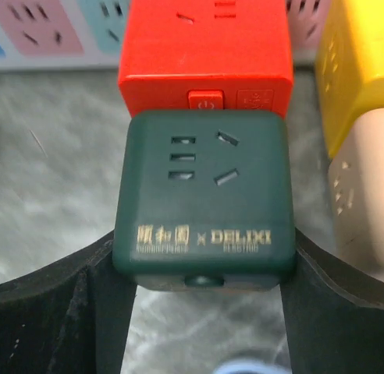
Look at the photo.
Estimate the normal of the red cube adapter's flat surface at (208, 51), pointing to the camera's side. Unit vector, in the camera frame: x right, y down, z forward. (-0.13, -0.36, -0.92)
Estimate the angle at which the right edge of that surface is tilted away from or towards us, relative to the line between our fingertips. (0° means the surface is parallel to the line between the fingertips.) 2° towards
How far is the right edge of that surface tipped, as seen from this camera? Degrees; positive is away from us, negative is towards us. -6
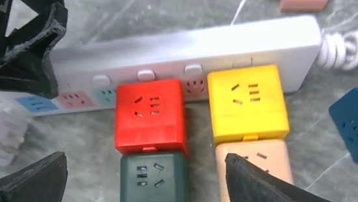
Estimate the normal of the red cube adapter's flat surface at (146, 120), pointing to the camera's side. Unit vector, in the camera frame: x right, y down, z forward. (-0.08, -0.40, -0.91)
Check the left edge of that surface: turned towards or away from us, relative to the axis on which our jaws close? away
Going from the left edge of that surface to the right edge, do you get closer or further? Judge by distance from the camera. closer
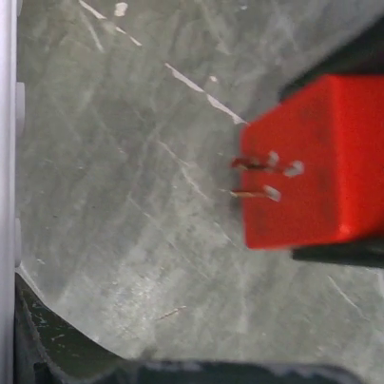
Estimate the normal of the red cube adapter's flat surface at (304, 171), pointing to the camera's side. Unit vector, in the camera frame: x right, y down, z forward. (-0.92, -0.01, -0.39)
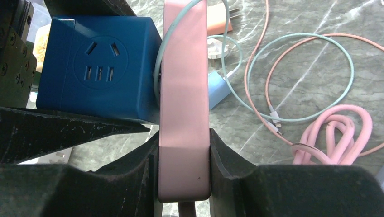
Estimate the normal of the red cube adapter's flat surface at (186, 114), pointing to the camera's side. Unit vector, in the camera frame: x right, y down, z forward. (-0.01, -0.20, -0.98)
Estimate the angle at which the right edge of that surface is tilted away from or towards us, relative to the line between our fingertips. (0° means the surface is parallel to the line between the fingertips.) 1° away
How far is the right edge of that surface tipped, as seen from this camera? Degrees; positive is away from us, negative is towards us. -2
